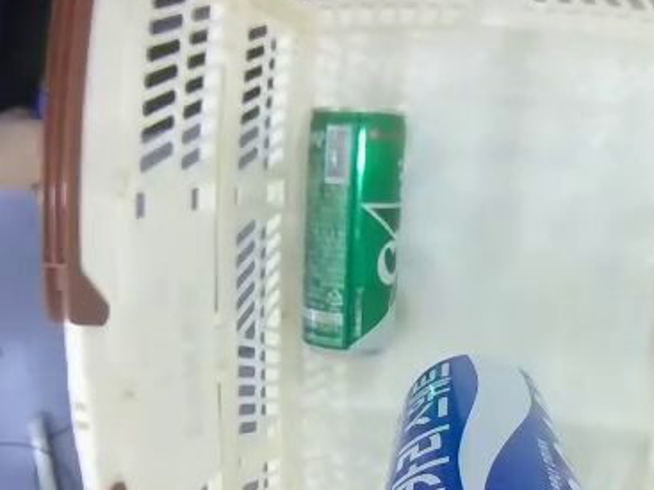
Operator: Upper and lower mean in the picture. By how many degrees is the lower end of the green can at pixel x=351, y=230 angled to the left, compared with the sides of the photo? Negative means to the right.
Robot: 4
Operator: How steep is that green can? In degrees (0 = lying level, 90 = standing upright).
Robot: 1°
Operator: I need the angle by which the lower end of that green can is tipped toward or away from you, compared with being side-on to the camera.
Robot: 7° away
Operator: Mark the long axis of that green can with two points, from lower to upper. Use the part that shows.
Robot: x=343, y=351 and x=361, y=110
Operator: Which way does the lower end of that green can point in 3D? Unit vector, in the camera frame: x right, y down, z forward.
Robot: x=-0.06, y=0.99, z=0.14
